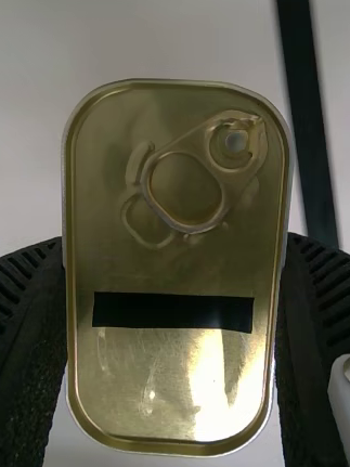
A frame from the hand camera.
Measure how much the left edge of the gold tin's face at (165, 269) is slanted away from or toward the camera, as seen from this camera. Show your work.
Normal (right, down, forward): (-0.08, 0.16, -0.98)
Result: 6° away from the camera
